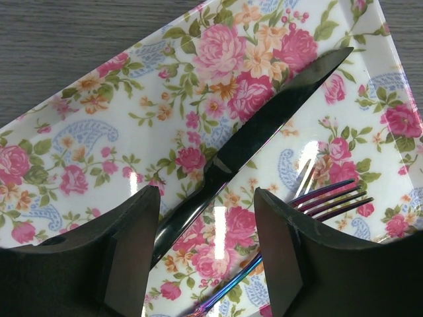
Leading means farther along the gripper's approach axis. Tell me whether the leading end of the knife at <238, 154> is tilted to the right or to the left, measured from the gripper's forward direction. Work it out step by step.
Ends: upper <343, 40>; lower <142, 258>
Axis, lower to upper (right, down, forward): x=0.67, y=-0.74, z=-0.11
Fingers: x=-0.01, y=-0.77, z=0.64
Result: To the right
